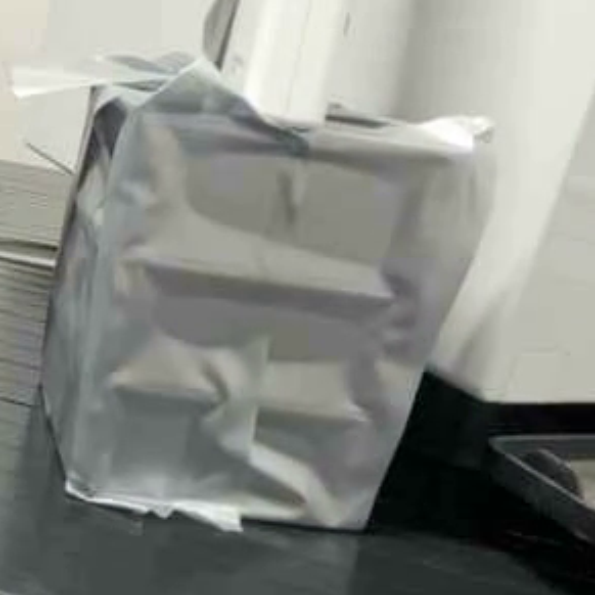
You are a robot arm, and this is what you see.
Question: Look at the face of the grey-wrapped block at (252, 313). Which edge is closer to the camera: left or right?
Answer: The left edge.

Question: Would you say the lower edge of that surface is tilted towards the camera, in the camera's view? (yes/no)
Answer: No.

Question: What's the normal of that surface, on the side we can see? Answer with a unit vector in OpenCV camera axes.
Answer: (0.32, 0.34, -0.89)

